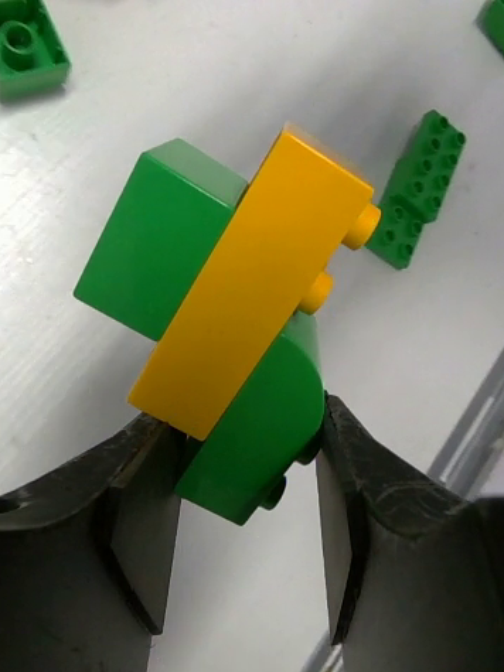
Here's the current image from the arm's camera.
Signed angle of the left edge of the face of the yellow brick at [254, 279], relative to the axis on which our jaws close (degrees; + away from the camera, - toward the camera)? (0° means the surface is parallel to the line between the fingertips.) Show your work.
Normal (right, down, forward): x=-0.04, y=0.40, z=-0.91
Line between the fingertips: x=1.00, y=0.00, z=-0.04
Result: 0
